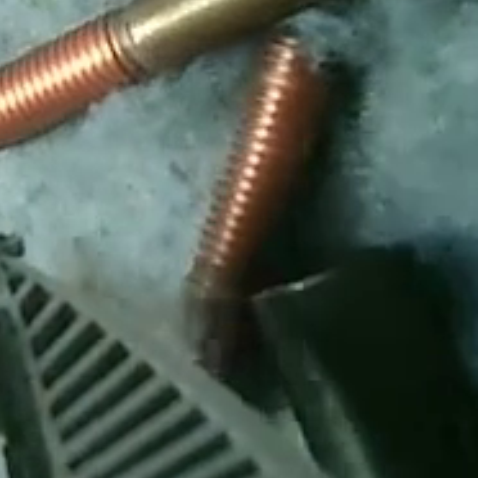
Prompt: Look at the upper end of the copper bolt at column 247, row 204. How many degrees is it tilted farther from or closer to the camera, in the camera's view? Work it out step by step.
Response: Ends: upper column 306, row 44; lower column 187, row 364
Axis, lower to upper (right, down, forward): [0.35, -0.92, -0.16]
Result: 8° closer

